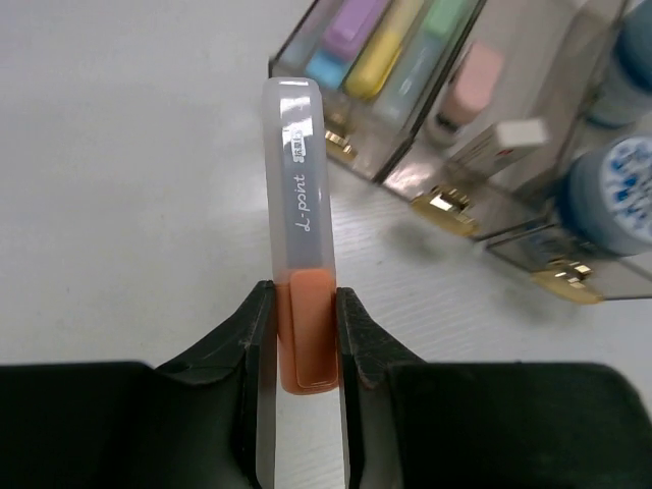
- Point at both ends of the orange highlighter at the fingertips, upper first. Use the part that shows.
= column 291, row 77 and column 312, row 393
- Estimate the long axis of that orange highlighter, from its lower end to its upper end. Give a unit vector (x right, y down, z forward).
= (-0.07, -0.99, 0.13)
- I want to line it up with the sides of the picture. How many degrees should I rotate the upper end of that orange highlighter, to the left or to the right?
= turn it to the right by 4°
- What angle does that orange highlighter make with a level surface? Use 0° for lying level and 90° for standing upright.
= 3°
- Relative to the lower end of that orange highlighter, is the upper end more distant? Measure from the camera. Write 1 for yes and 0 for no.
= 1
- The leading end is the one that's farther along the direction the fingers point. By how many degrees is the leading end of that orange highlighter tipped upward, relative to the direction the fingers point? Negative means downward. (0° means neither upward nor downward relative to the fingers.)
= 32
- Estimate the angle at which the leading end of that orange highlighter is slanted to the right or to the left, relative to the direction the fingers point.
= to the left by 5°
